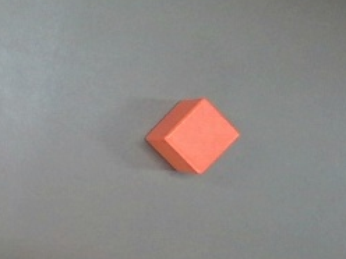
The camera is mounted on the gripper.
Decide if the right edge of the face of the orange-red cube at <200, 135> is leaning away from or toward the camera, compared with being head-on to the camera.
away
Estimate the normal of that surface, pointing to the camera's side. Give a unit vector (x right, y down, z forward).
(0.35, 0.00, -0.94)
